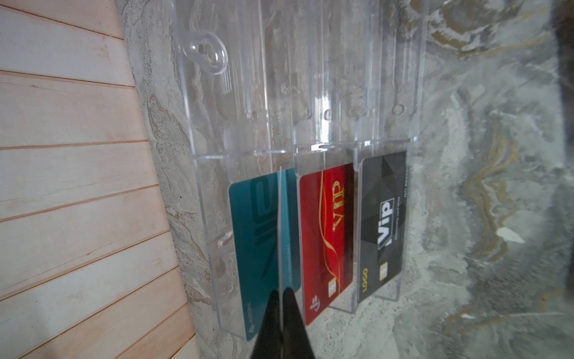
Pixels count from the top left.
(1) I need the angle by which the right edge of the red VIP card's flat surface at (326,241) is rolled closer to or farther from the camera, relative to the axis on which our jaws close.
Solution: farther by 38°
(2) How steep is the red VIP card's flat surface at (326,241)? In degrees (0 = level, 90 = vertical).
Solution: 68°
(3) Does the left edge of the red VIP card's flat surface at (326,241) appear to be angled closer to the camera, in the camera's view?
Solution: yes
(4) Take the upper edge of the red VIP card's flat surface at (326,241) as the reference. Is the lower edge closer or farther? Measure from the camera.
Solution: farther
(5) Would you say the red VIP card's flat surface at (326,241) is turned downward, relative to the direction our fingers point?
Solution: no
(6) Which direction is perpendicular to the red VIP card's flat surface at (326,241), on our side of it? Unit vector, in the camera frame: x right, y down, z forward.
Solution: x=0.64, y=0.10, z=-0.76
